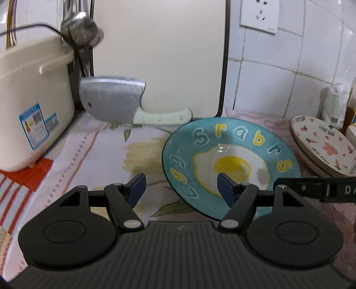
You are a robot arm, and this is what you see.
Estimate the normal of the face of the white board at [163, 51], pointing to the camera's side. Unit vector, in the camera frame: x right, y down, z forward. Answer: [-0.08, 0.50, -0.86]
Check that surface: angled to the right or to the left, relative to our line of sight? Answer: Left
